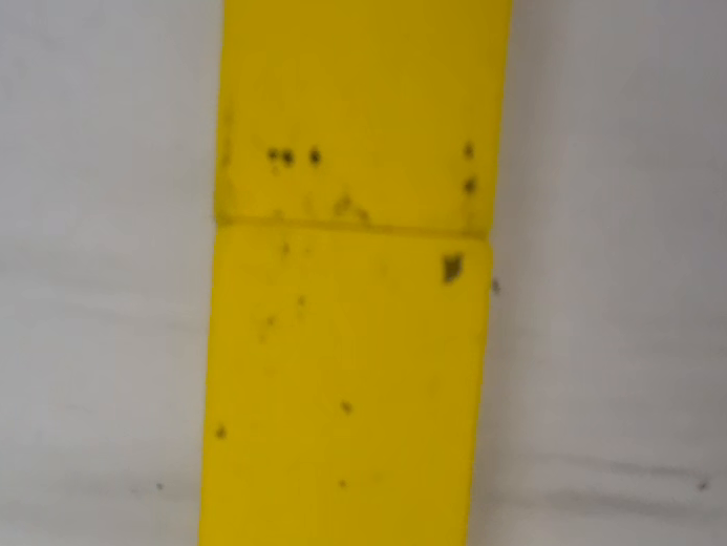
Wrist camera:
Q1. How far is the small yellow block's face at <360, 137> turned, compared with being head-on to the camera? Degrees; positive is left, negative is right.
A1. -3

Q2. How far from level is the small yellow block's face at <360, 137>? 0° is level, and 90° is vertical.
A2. 1 degree

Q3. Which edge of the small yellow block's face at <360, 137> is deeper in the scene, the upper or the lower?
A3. upper

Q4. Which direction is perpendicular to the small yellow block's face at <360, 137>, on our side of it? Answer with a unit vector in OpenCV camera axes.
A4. (0.05, -0.31, -0.95)

